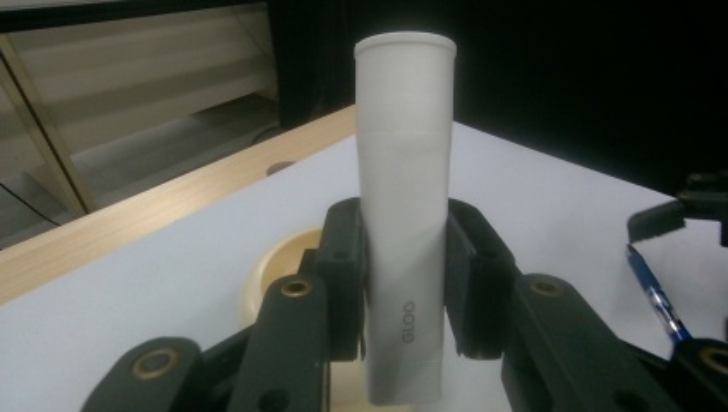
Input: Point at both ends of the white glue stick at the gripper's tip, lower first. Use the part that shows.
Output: (407, 406) and (403, 32)
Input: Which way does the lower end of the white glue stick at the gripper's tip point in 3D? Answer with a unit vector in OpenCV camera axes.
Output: x=0.03, y=0.99, z=0.14
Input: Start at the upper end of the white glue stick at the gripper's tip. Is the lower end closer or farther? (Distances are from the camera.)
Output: Farther.
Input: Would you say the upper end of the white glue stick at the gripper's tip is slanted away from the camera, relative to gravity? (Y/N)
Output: Y
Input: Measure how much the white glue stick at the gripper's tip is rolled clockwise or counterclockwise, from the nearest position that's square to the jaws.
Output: 2 degrees counterclockwise.
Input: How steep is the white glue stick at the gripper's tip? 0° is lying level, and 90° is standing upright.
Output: 59 degrees.
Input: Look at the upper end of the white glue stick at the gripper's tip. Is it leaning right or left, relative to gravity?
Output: Left.
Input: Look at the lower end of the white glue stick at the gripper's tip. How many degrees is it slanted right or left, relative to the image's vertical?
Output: 1 degree right.
